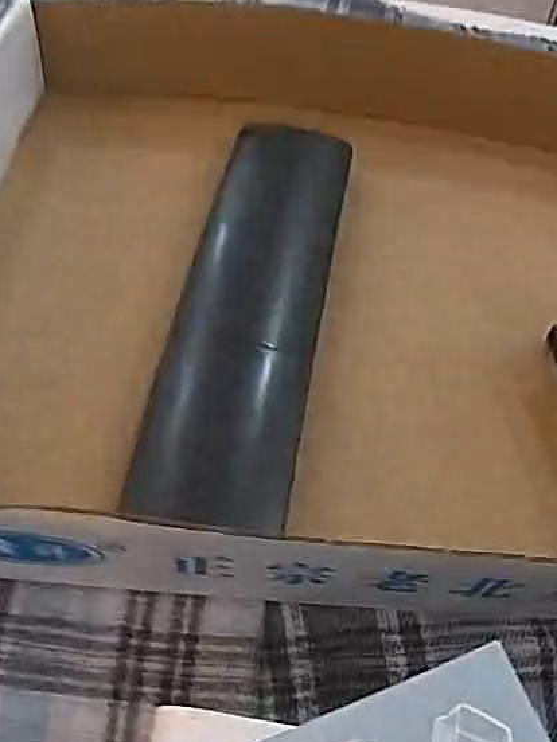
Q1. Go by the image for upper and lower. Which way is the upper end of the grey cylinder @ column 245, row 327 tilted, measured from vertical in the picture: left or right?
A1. right

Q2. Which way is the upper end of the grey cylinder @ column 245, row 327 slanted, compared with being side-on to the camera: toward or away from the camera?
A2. away

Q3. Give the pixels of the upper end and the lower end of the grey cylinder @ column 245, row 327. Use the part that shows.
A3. column 296, row 127 and column 201, row 530

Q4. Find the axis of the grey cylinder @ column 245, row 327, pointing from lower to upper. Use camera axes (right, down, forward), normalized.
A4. x=0.15, y=-0.79, z=0.60

